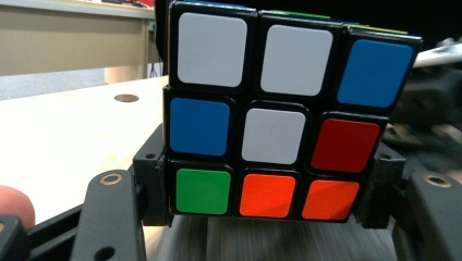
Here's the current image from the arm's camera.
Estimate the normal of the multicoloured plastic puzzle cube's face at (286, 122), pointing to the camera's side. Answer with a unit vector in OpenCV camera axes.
x=-0.01, y=0.35, z=-0.94
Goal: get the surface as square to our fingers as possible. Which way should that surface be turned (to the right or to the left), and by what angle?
turn it 1 deg to the right
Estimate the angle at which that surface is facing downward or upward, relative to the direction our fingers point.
3 deg downward
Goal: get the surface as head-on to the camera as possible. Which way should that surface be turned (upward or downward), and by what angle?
turn it 19 deg upward
